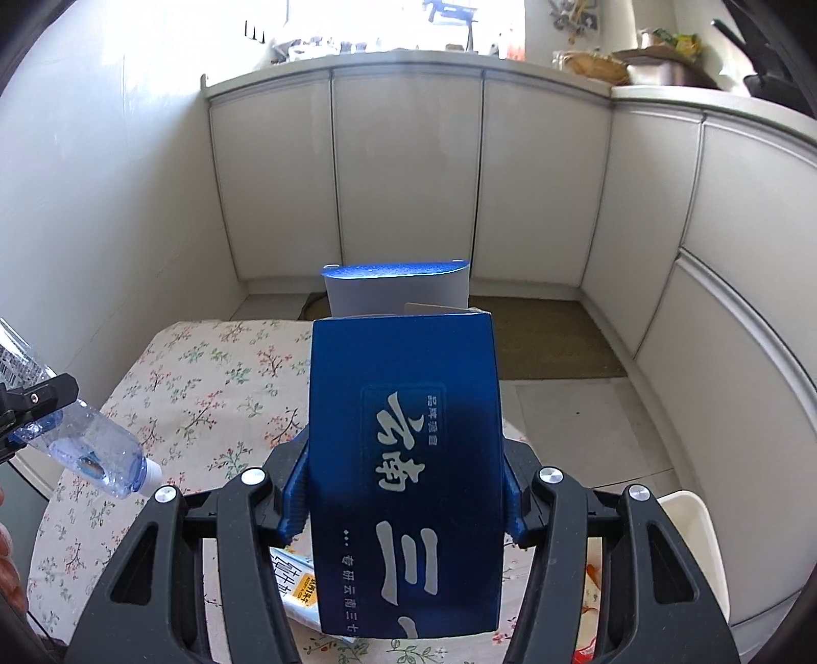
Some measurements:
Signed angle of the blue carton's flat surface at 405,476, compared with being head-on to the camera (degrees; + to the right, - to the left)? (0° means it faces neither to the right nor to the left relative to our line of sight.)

-4

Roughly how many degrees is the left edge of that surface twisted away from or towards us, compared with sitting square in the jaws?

5° away

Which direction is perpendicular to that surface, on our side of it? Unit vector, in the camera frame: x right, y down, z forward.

(-0.07, -0.36, -0.93)

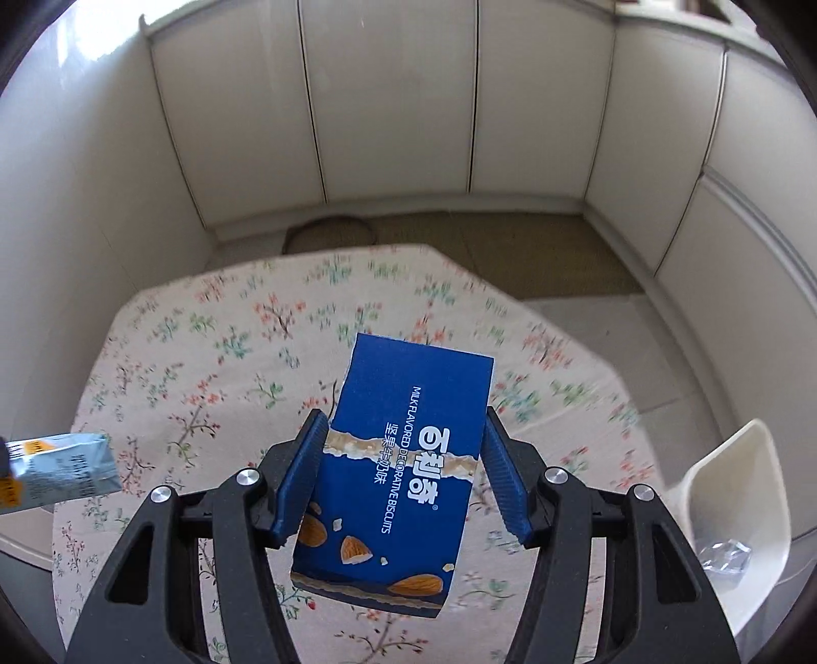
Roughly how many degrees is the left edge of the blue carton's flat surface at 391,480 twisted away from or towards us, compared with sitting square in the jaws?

0°

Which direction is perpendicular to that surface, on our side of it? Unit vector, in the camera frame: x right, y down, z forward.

(0.03, -0.54, -0.84)

